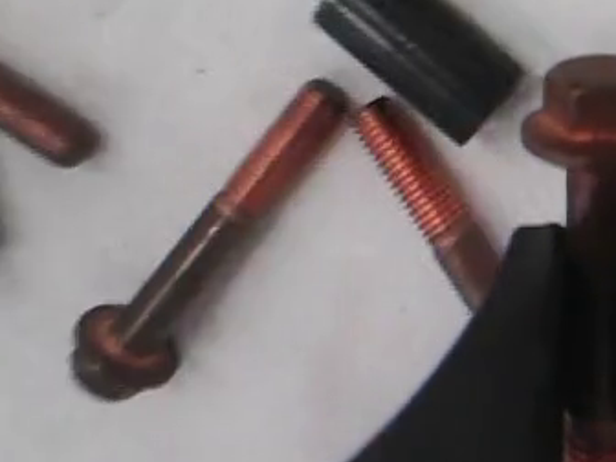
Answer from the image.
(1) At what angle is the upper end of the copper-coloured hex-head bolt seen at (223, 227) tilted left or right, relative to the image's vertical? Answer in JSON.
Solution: {"direction": "right", "degrees": 40}
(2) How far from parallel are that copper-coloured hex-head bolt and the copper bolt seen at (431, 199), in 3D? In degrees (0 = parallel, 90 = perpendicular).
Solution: 73 degrees.
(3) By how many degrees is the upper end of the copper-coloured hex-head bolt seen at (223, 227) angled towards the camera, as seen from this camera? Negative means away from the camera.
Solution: 33
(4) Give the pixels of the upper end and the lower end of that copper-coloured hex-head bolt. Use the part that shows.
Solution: (339, 88) and (89, 390)
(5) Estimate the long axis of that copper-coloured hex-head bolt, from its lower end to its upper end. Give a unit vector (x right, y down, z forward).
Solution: (0.55, -0.68, -0.49)
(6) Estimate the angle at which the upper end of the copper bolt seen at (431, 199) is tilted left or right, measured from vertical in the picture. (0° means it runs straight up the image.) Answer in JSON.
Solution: {"direction": "left", "degrees": 32}
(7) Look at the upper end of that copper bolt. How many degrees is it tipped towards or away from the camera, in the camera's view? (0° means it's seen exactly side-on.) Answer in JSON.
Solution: {"direction": "towards", "degrees": 5}
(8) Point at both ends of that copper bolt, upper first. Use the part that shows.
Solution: (371, 102) and (492, 297)
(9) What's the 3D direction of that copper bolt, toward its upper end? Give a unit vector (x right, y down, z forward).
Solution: (-0.53, -0.84, -0.04)
